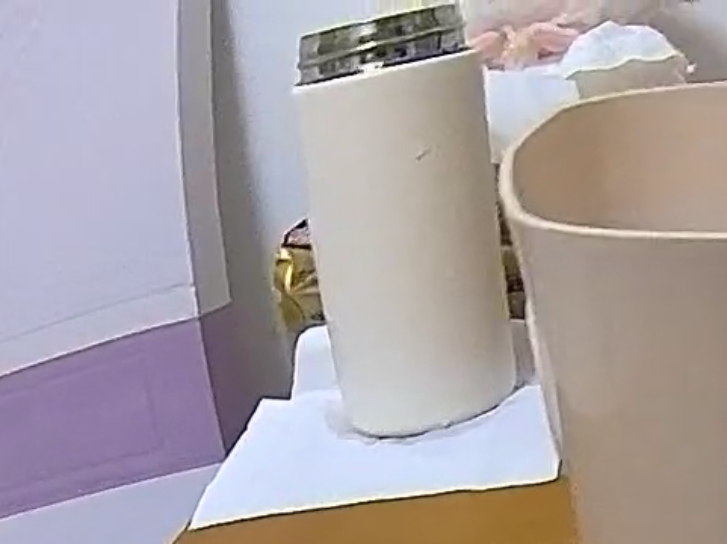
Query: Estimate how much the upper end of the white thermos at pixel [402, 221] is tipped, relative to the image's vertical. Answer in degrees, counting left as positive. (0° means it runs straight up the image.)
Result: 8
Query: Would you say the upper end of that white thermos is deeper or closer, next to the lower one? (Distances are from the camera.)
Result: Closer.
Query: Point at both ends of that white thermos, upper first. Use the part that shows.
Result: [379, 16] and [435, 430]
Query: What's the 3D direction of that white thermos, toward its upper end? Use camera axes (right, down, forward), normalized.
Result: [-0.20, -0.95, -0.23]
